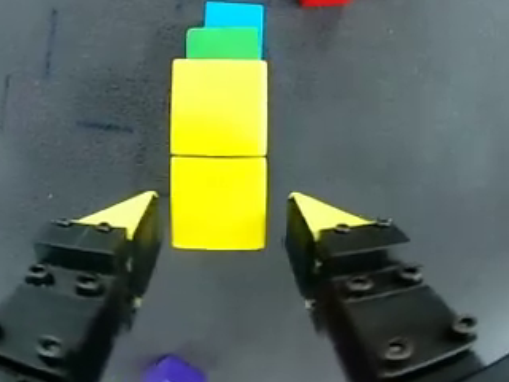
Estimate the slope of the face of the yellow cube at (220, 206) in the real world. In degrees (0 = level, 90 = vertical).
6 degrees

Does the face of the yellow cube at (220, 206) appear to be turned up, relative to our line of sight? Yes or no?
no

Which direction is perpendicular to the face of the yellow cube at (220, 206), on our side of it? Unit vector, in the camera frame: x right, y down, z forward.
(0.11, 0.28, -0.95)

